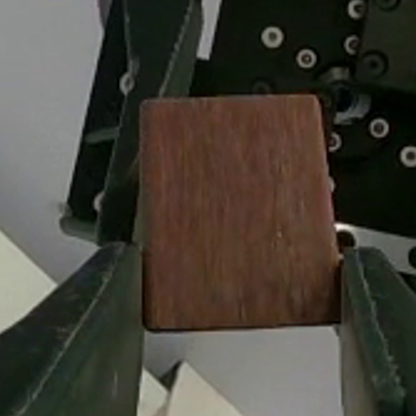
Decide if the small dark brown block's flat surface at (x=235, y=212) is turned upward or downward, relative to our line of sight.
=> Up.
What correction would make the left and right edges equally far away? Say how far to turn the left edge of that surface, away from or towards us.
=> 0 degrees.
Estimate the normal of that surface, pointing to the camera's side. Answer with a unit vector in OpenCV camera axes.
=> [-0.03, -0.27, -0.96]
